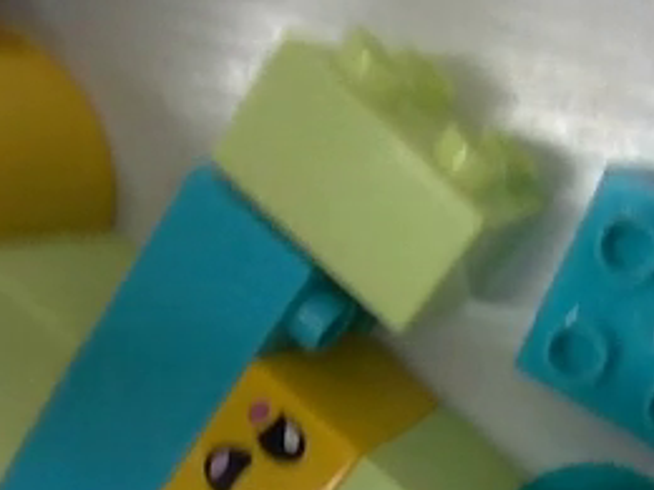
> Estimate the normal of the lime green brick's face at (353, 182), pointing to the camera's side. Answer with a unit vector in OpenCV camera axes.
(-0.39, 0.08, -0.92)
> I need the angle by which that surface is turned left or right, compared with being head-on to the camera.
22° left.
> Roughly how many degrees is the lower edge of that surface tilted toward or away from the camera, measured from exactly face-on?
2° away.
